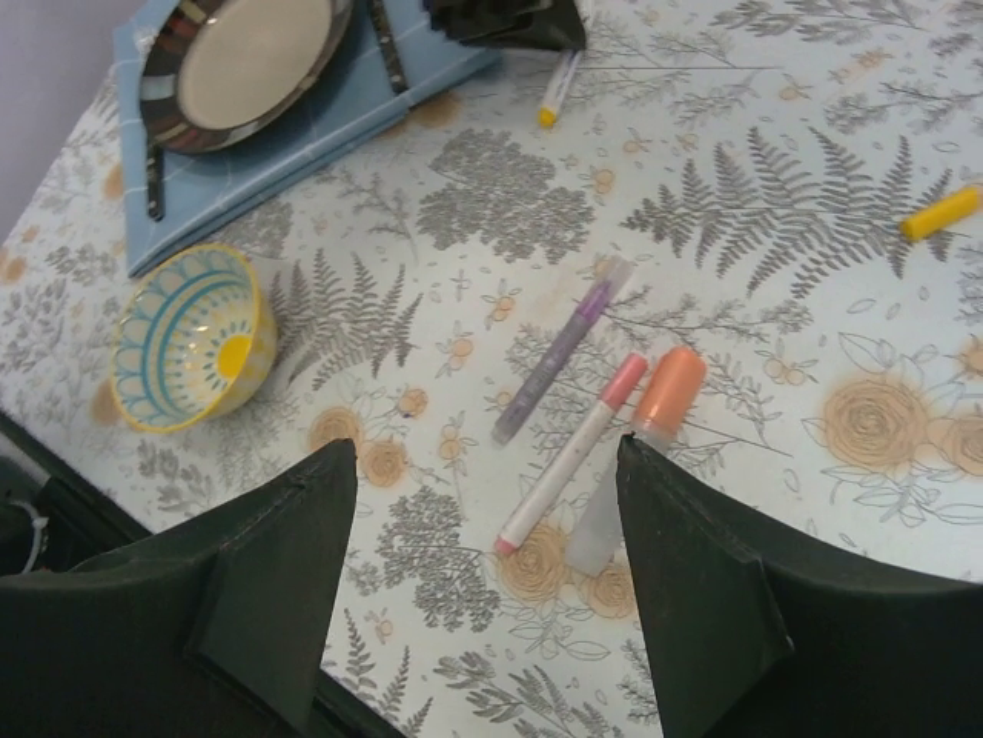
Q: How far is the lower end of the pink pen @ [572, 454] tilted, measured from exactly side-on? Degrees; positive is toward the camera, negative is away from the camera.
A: 0
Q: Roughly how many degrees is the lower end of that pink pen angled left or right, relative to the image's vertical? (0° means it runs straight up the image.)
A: Left by 36 degrees.
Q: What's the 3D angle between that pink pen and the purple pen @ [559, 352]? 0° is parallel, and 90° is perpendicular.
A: 1 degree.
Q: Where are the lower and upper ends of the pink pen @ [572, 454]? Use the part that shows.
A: [499, 552] and [643, 357]
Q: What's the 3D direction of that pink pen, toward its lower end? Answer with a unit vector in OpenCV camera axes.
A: (-0.60, 0.80, -0.03)
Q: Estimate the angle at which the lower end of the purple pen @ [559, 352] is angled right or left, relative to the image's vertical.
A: Left by 36 degrees.
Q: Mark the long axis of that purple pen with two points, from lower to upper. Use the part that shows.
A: [495, 441] and [625, 261]
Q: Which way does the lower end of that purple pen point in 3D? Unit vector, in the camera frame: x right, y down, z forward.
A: (-0.59, 0.81, -0.04)
